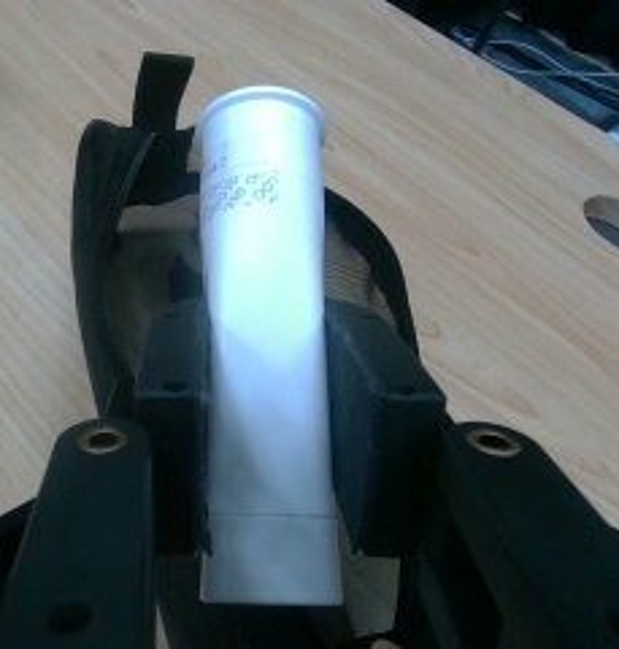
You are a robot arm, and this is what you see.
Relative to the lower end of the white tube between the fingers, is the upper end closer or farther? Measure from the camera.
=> farther
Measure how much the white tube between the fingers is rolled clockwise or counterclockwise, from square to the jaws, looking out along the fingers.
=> 0°
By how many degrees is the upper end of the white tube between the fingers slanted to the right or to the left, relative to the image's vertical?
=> left by 1°
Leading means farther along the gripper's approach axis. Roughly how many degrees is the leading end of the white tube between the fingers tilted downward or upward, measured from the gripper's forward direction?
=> up by 56°
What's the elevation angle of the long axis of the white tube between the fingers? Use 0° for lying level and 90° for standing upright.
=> 20°
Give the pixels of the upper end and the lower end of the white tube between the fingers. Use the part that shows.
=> x=260, y=87 and x=271, y=603
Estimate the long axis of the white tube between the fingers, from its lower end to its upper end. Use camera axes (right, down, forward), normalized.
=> (-0.04, -0.96, 0.28)
